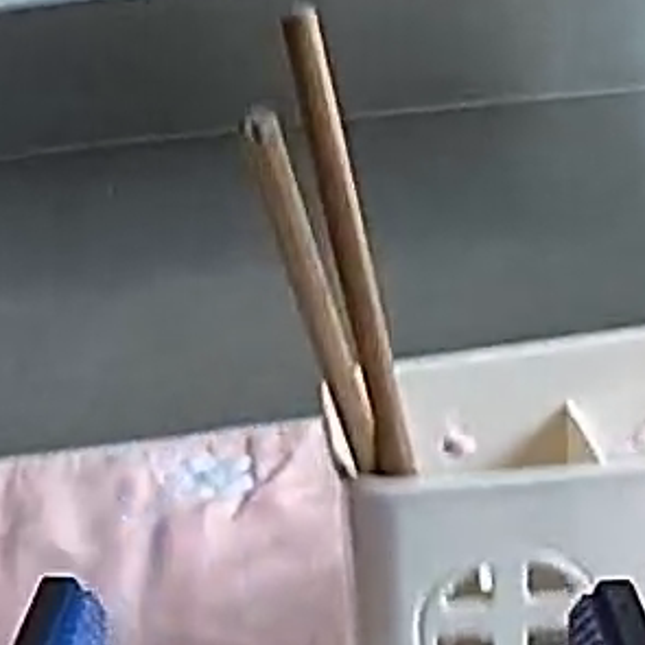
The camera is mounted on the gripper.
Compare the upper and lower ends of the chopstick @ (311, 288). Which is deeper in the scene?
Lower.
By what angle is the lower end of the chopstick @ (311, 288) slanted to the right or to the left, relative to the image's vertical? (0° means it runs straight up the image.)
18° right.
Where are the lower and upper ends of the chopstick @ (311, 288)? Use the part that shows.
(370, 467) and (252, 108)
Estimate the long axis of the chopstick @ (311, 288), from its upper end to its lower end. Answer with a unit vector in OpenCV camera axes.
x=0.23, y=0.71, z=0.66
